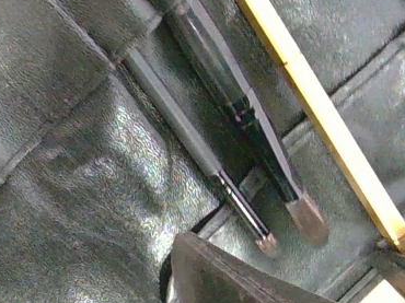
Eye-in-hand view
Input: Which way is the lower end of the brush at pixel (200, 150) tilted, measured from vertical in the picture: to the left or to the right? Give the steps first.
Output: Ends: lower (277, 255); upper (128, 53)
Result: Right
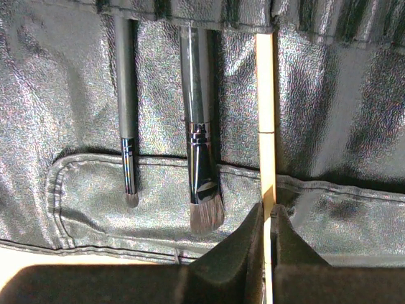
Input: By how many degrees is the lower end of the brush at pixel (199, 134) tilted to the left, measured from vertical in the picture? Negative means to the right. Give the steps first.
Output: Ends: lower (206, 234); upper (193, 27)
Result: -4
